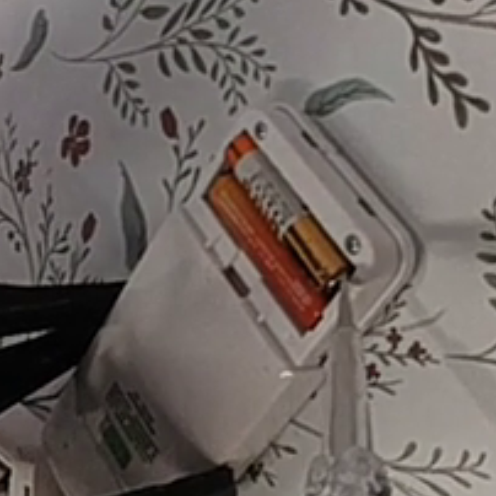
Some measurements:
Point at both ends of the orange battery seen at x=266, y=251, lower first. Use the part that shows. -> x=318, y=324 and x=214, y=178
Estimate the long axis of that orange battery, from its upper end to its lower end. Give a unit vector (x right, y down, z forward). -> (0.51, 0.73, -0.45)
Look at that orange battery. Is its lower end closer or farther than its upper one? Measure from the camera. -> Closer
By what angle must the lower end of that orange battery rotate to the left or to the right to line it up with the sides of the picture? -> Turn it 35 degrees left
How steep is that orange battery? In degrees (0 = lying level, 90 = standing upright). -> 3 degrees
